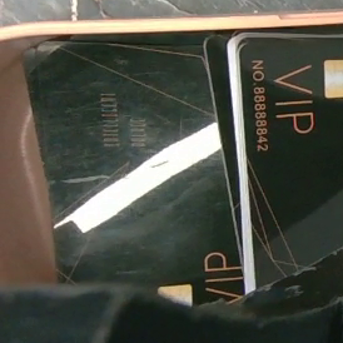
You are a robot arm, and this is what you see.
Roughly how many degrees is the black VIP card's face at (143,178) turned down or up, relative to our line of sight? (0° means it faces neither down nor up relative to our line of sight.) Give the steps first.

Normal (right, down, forward): (-0.24, 0.25, -0.94)
Result: 16 degrees down

